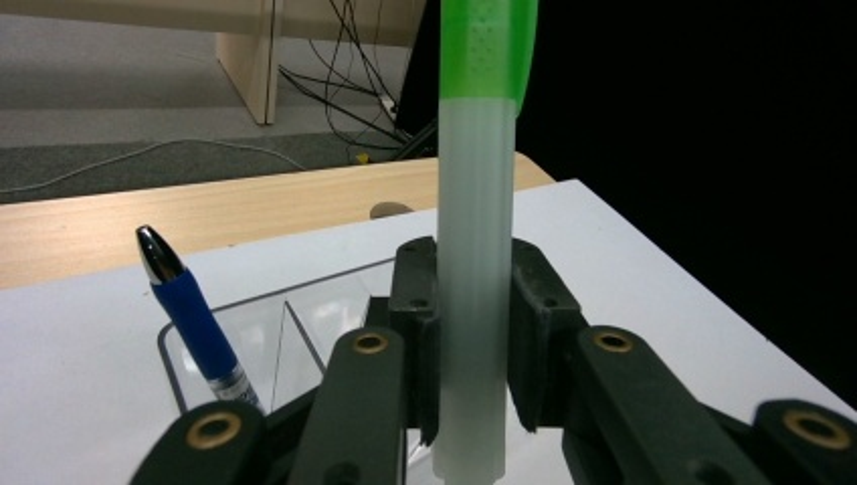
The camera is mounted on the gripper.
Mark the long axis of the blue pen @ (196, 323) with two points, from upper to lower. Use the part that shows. (142, 227) and (249, 417)
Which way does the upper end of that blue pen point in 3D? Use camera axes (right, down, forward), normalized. [-0.17, -0.86, -0.49]
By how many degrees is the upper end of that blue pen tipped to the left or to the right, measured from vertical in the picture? 29° left
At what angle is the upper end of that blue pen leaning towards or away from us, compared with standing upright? 22° away
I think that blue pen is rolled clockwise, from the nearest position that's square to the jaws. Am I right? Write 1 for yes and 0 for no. 0
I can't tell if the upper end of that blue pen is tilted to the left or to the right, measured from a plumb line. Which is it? left
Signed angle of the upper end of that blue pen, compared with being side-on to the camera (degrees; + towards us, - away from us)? 30
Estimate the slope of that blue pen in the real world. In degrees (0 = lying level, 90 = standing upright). 61°
